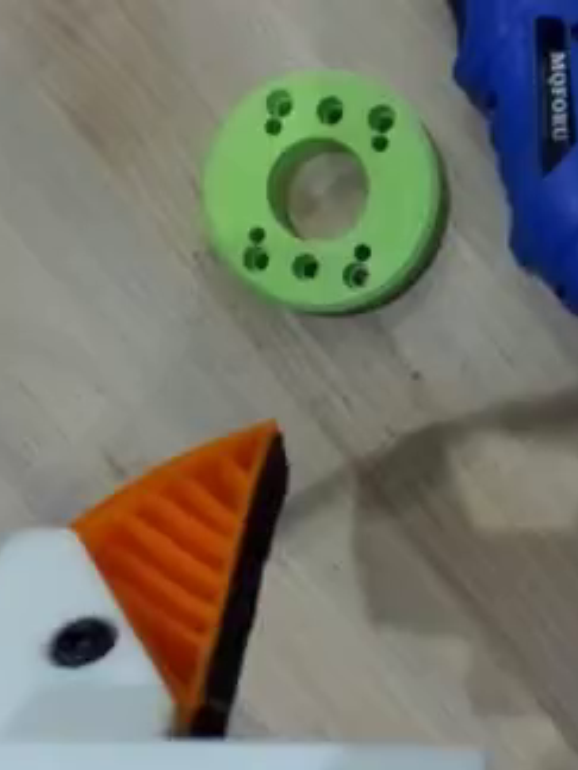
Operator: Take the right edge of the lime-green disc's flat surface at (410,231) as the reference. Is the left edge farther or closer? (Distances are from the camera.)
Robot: farther
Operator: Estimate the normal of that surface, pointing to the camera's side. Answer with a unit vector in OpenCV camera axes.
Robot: x=-0.29, y=0.01, z=-0.96
